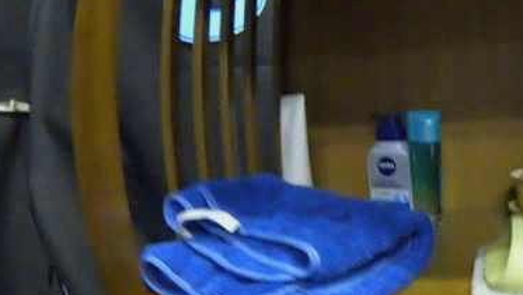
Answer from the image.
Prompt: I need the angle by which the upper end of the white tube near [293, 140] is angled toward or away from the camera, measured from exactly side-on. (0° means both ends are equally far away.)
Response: toward by 5 degrees

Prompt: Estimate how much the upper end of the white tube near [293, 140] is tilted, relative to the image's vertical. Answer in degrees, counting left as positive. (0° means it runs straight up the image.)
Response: 4

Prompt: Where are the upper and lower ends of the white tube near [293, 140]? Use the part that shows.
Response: [291, 93] and [297, 187]

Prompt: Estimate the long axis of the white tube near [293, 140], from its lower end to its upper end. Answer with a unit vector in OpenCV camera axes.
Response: [-0.07, -0.99, -0.10]

